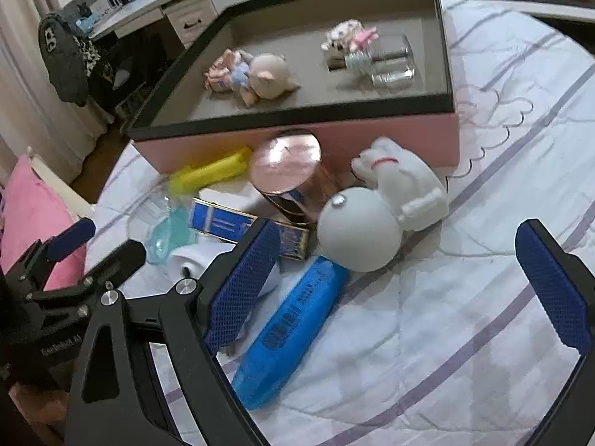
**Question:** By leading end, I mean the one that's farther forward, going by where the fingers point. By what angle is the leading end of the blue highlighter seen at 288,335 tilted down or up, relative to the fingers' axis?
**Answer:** up by 33 degrees

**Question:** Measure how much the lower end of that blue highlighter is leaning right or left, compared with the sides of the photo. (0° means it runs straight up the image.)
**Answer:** left by 34 degrees

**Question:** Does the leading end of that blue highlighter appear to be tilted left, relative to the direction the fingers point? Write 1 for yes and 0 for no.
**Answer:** 0

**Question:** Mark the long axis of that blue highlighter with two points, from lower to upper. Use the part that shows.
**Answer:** 240,404 and 336,262

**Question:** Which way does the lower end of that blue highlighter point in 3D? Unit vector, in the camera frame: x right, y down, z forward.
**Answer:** [-0.59, 0.78, -0.24]

